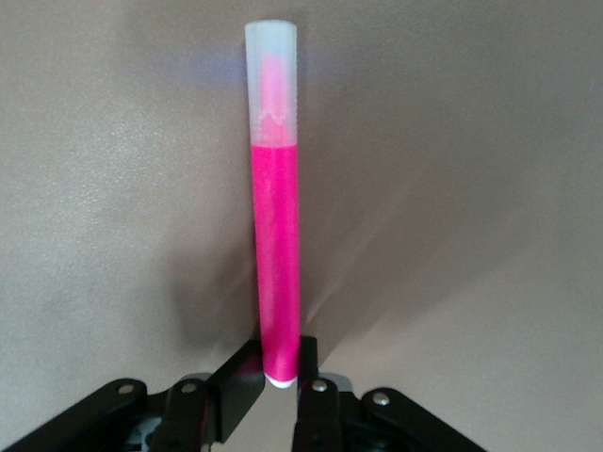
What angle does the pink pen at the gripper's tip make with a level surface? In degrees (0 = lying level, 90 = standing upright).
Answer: 1 degree
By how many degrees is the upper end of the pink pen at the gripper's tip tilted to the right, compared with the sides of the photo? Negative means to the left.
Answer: -2
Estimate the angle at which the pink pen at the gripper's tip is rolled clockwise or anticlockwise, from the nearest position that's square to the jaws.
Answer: 0 degrees
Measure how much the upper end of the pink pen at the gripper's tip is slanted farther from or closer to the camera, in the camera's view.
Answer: closer by 18 degrees
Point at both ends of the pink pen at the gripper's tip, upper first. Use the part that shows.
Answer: (271, 21) and (281, 387)
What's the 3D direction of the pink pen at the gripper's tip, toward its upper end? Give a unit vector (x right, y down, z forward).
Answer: [-0.01, -0.95, -0.30]
